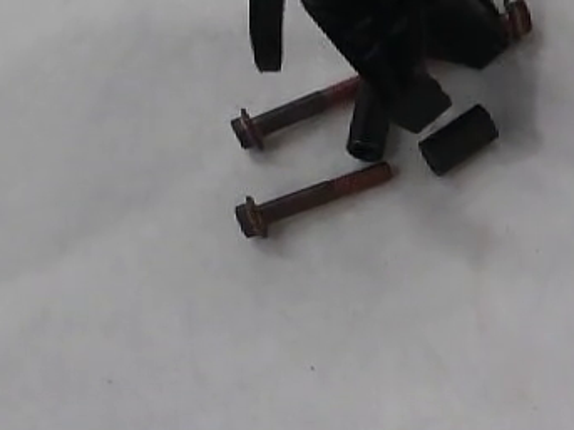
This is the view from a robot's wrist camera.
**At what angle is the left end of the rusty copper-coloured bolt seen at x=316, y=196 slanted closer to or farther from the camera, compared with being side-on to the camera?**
farther by 4°

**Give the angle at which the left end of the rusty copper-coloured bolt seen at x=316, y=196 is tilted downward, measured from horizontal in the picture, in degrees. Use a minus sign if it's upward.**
20

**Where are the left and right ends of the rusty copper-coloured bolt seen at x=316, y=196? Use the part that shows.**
x=239, y=223 and x=392, y=169

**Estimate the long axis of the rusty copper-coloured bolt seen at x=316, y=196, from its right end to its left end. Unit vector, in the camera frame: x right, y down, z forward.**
(-0.93, 0.35, 0.11)

